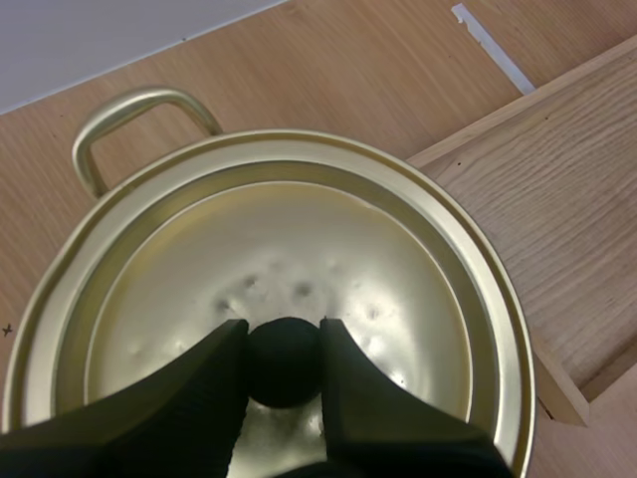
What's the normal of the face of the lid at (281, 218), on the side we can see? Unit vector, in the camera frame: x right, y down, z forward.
[0.10, -0.30, -0.95]
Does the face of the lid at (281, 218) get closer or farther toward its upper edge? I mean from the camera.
Farther
